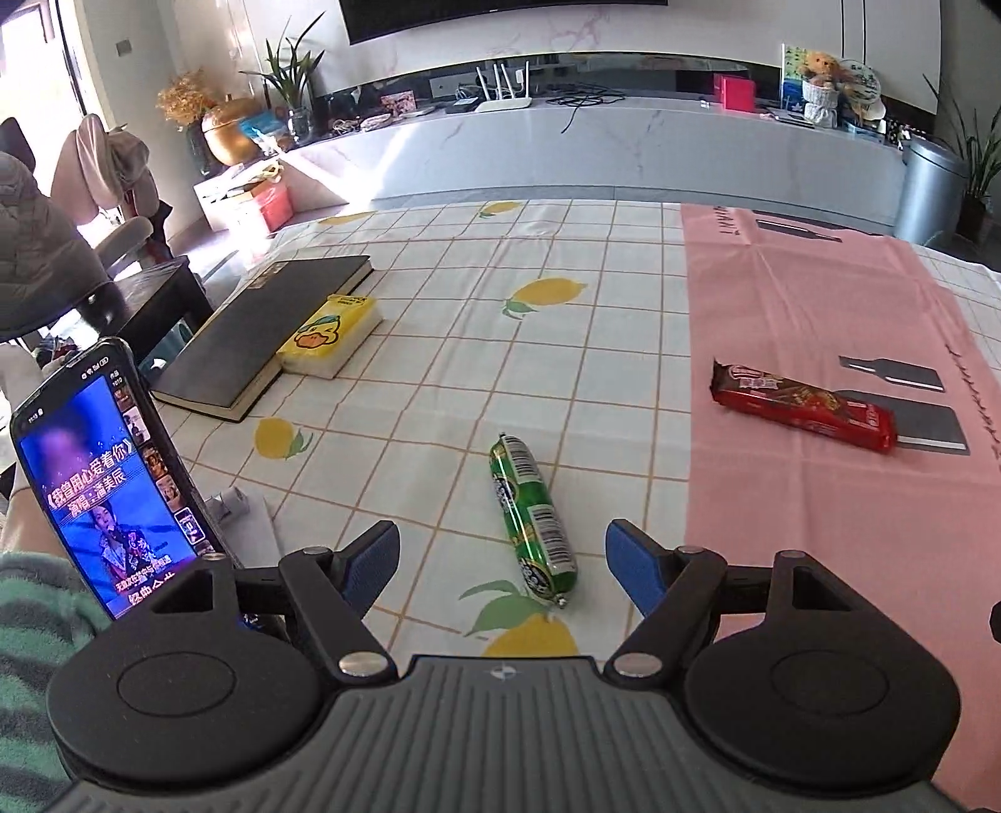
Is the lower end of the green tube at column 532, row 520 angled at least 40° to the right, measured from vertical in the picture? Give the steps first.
Ends: lower column 561, row 607; upper column 503, row 433
Result: No.
